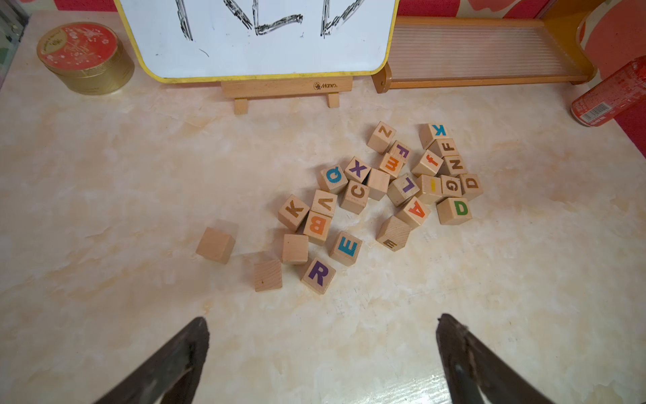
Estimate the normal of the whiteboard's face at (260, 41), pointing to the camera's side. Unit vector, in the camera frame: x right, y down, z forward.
(0.24, 0.64, -0.73)
